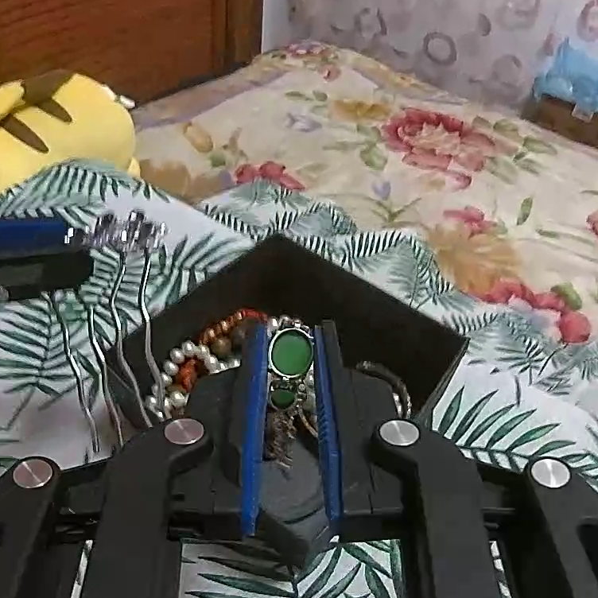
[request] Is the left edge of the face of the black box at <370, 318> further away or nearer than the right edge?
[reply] Further away.
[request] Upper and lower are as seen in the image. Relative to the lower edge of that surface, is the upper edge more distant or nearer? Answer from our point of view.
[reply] Nearer.
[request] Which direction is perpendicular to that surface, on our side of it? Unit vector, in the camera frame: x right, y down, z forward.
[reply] (-0.60, 0.42, -0.68)
